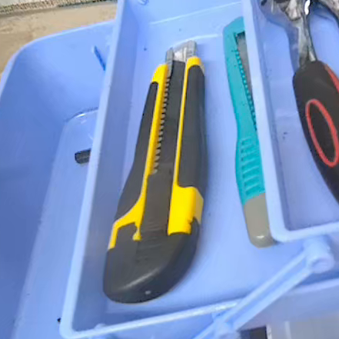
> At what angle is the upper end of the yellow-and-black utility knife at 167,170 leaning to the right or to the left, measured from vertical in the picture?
7 deg to the right
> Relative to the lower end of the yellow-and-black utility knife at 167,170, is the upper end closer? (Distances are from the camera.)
nope
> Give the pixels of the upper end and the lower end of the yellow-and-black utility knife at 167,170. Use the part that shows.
183,39 and 150,306
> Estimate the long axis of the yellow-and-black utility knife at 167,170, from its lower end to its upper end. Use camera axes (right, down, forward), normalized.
[0.09, -0.73, 0.68]
